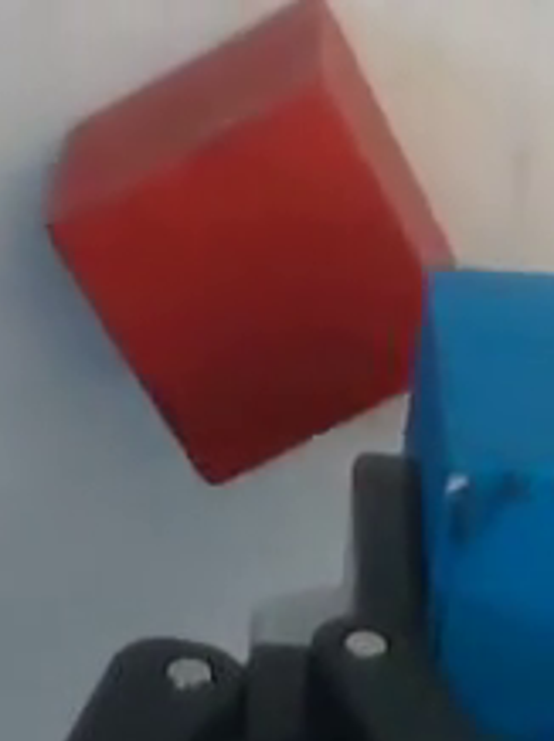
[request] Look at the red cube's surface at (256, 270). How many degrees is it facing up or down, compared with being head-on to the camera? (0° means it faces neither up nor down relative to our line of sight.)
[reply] 21° down
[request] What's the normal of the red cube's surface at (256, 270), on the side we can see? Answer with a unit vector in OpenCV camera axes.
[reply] [-0.05, 0.40, -0.91]
